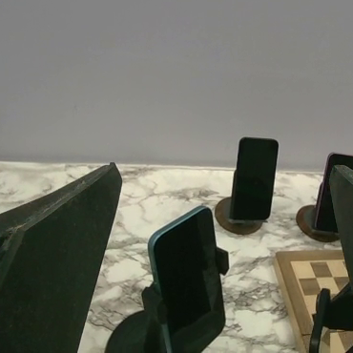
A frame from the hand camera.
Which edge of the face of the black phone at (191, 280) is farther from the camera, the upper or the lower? Lower
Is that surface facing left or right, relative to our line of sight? Right
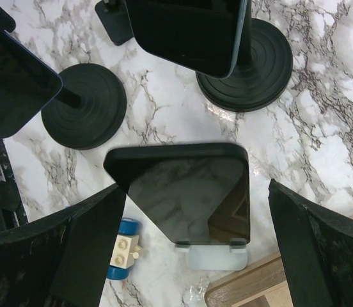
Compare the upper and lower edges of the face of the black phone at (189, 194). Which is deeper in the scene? Lower
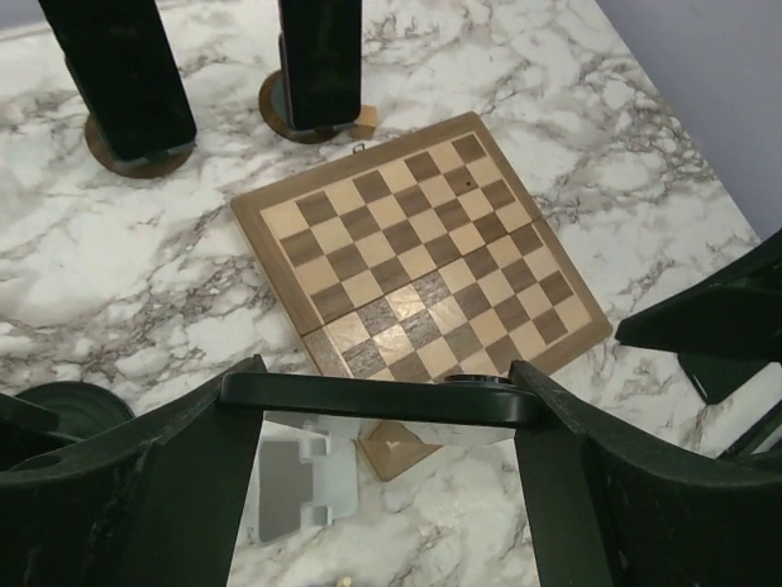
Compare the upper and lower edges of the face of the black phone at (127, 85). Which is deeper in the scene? Lower
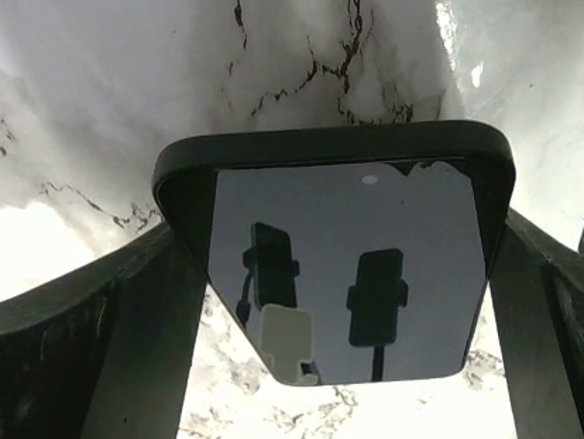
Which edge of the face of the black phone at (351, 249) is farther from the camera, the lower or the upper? Lower
